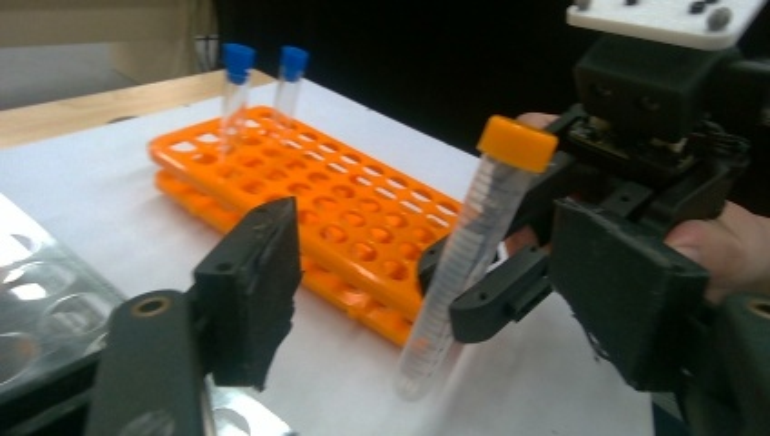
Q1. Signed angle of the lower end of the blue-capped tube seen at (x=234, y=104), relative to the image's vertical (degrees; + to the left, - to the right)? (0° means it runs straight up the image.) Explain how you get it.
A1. Ends: lower (x=227, y=159); upper (x=241, y=45)
Result: 7

